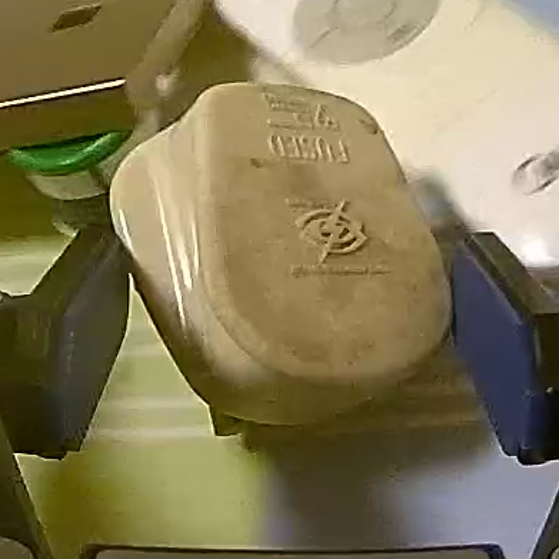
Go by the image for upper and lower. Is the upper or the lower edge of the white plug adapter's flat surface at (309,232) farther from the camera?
The upper edge
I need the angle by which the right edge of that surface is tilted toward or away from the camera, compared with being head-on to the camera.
15° away from the camera
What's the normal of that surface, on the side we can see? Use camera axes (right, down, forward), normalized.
(0.19, -0.52, -0.83)
